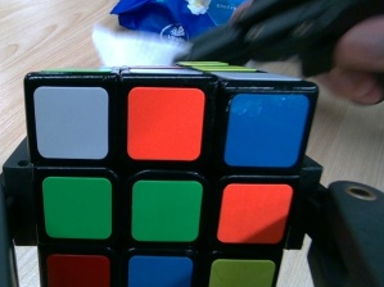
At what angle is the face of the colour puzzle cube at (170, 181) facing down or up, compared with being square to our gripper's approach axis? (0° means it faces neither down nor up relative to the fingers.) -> up by 5°
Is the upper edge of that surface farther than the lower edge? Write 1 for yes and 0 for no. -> 0
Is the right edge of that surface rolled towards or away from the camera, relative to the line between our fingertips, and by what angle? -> towards by 4°
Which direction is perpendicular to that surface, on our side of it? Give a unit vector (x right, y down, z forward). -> [0.17, 0.26, -0.95]
